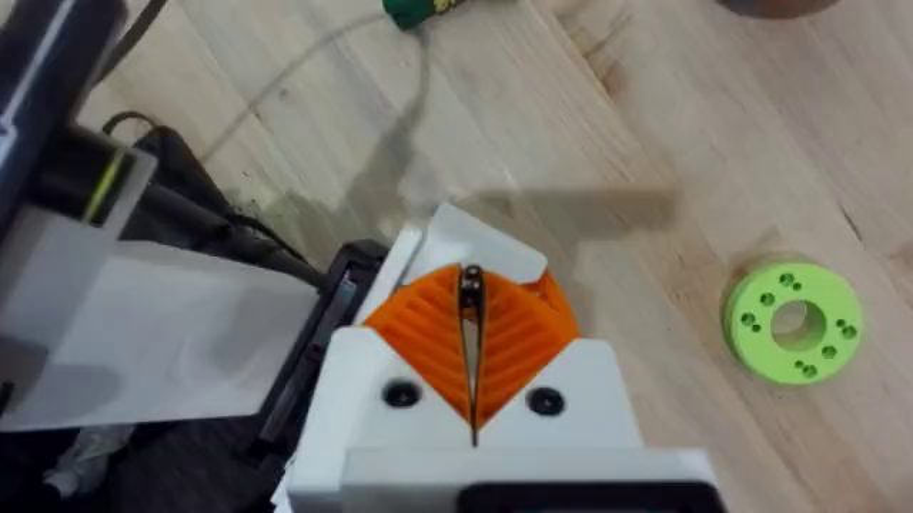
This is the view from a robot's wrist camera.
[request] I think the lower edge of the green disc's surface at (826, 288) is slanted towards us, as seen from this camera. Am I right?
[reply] no
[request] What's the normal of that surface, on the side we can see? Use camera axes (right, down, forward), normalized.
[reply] x=-0.11, y=0.16, z=-0.98
